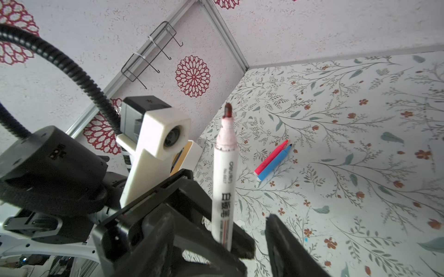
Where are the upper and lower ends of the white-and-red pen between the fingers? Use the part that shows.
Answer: (229,103) and (220,250)
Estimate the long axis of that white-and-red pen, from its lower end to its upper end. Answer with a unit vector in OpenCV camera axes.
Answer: (0.05, -0.95, -0.31)
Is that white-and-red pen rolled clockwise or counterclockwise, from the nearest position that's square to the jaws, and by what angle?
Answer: 3° clockwise
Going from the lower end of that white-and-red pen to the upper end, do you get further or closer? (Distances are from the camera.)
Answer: closer
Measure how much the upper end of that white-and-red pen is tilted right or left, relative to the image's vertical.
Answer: 4° right
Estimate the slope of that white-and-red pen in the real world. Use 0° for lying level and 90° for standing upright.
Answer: 42°
